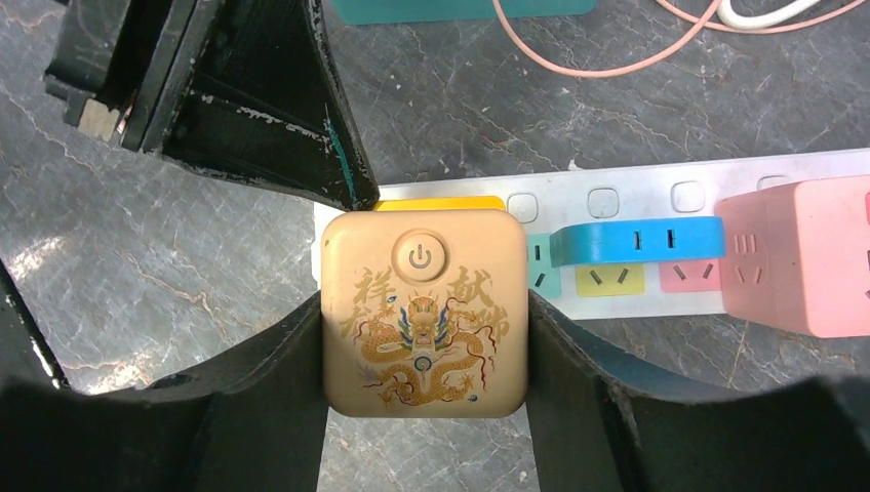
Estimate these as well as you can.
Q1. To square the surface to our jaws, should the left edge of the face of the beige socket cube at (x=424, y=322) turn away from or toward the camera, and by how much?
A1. Turn it 2° toward the camera.

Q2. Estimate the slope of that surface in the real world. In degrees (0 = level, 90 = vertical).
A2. 5°.

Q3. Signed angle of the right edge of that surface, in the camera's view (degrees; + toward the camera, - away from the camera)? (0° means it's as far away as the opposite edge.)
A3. 3

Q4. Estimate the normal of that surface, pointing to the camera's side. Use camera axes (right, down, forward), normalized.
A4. (-0.03, -0.07, -1.00)

